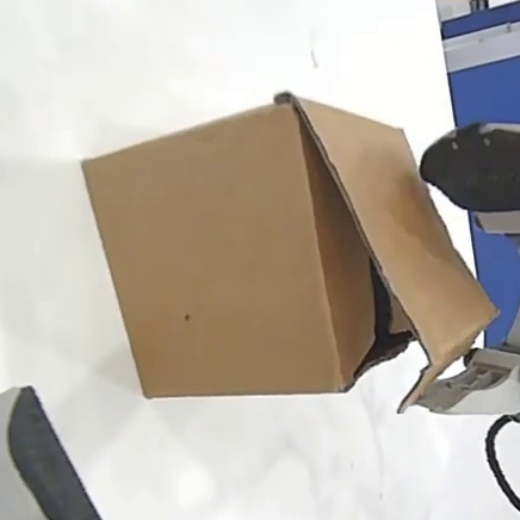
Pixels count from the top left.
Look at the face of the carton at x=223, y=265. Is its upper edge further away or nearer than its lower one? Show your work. Normal (right, down, forward): [-0.48, 0.11, -0.87]
Result: Nearer.
